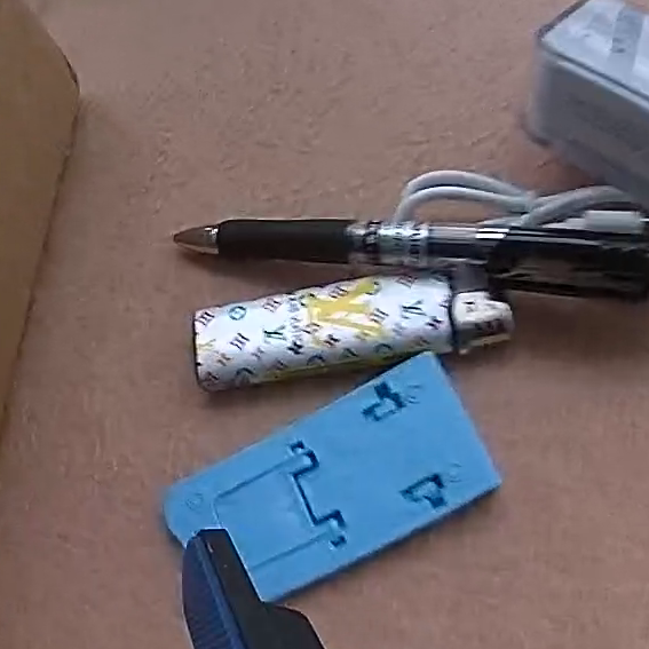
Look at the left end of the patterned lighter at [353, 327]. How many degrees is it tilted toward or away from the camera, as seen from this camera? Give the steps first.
Ends: left [193, 352]; right [510, 301]
Axis, right to left (right, down, forward): (-0.99, 0.16, 0.06)
Result: Away by 1°.
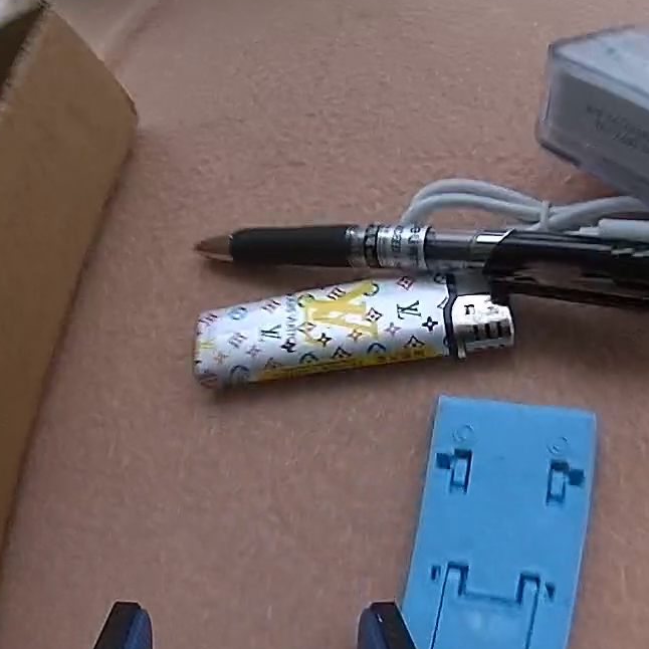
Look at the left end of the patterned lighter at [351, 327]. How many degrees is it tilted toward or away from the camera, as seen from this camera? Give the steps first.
Ends: left [191, 352]; right [511, 309]
Axis, right to left (right, down, forward): (-0.96, 0.14, 0.23)
Result: Away by 12°.
